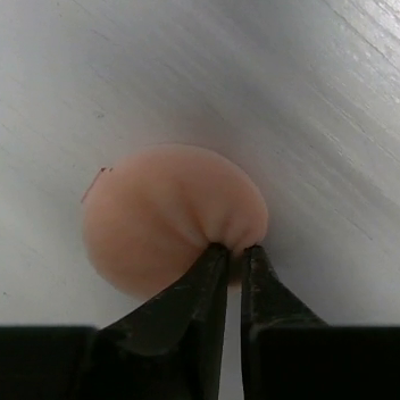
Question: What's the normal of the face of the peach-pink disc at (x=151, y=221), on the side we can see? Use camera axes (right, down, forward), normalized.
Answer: (-0.12, 0.31, -0.94)

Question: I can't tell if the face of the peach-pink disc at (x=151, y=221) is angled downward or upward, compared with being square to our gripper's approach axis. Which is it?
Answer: Up

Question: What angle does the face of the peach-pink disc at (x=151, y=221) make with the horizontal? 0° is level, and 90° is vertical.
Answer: 7 deg

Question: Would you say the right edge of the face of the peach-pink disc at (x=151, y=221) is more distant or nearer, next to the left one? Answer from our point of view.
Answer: Nearer

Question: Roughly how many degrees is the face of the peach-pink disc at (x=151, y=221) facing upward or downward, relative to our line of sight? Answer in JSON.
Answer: {"direction": "down", "degrees": 21}

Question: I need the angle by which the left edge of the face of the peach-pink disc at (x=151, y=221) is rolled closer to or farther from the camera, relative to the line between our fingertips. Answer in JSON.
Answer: {"direction": "none", "degrees": 0}

